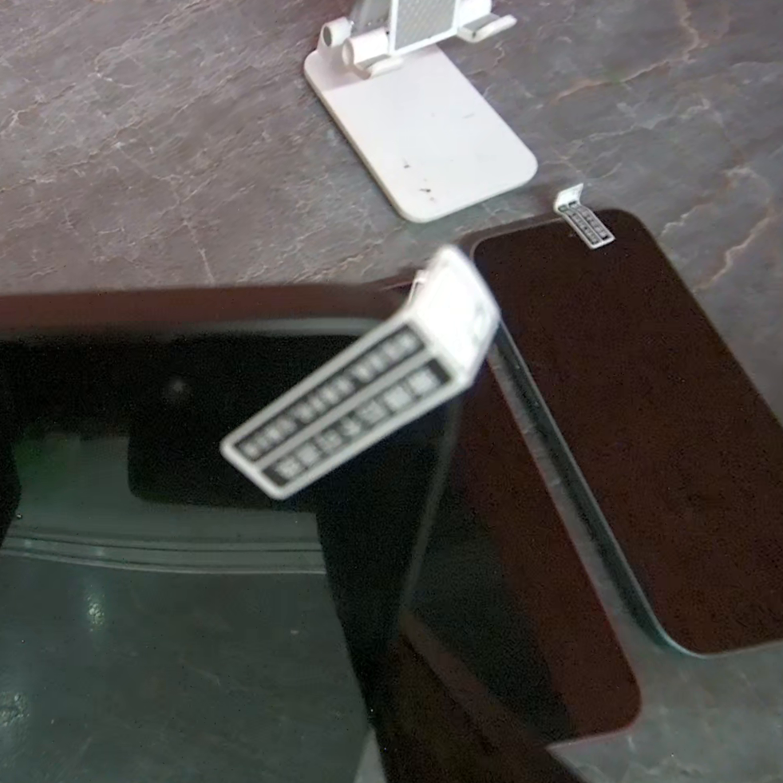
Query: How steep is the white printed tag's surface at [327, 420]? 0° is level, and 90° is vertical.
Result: 60°.
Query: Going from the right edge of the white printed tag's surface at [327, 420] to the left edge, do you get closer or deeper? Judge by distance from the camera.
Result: Closer.
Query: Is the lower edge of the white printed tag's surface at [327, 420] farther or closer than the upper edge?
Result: Farther.
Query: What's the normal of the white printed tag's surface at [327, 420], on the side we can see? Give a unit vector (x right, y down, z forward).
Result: [0.26, 0.65, -0.72]
